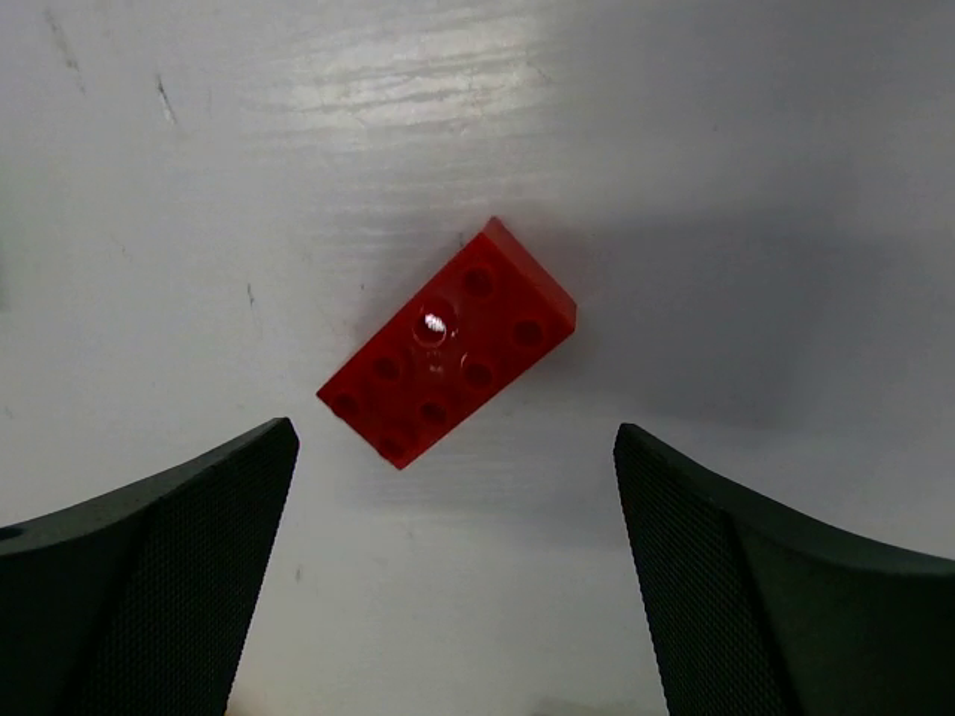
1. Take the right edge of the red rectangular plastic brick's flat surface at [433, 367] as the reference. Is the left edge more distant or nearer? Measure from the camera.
More distant
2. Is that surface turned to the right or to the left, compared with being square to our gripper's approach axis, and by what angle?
10° left
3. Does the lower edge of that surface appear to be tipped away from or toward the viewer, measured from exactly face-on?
Away
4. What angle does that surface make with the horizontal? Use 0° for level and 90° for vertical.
1°
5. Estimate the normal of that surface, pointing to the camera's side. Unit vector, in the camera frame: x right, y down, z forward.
[-0.17, 0.39, -0.91]
